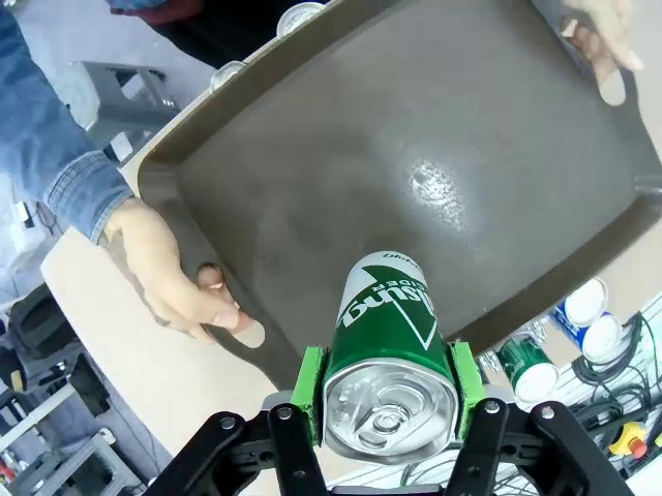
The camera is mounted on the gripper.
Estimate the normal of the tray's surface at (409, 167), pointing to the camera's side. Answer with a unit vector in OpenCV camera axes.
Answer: [-0.12, 0.21, -0.97]
